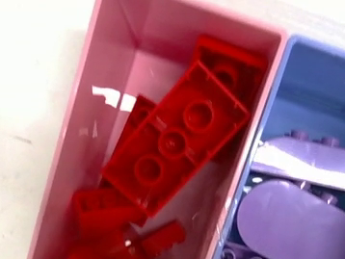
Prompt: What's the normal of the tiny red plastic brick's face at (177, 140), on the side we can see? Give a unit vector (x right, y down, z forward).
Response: x=-0.13, y=0.03, z=-0.99

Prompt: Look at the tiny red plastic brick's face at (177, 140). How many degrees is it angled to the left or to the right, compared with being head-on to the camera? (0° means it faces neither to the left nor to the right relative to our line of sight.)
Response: To the left by 7°.

